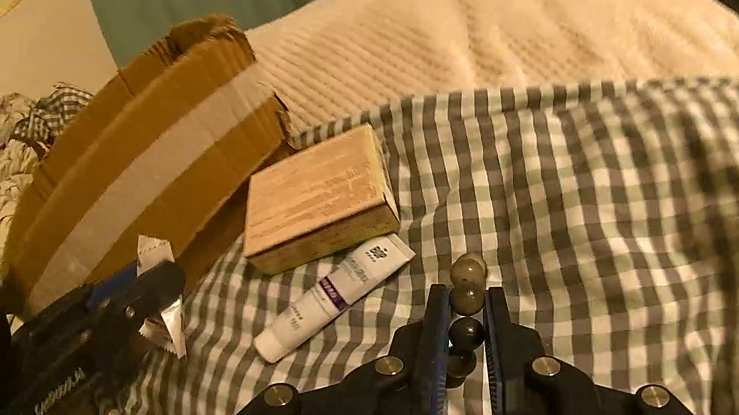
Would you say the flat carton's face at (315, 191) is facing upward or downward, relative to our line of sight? up
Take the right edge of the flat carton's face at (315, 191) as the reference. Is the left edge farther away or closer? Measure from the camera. farther away
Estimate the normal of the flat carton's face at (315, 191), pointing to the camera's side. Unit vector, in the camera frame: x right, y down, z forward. [-0.39, -0.51, -0.76]
